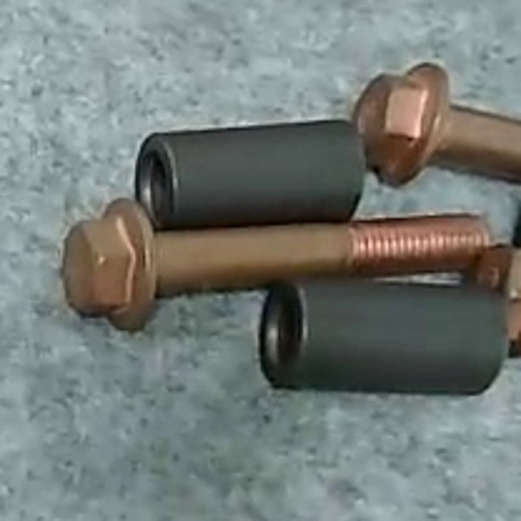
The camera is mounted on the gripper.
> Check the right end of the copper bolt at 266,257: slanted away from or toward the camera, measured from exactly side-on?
Away from the camera
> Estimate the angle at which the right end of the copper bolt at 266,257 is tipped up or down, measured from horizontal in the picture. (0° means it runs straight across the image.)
Up by 5°
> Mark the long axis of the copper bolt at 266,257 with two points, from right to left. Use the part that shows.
492,236 and 63,275
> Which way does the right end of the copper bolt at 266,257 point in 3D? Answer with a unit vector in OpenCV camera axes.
(0.85, -0.06, 0.53)
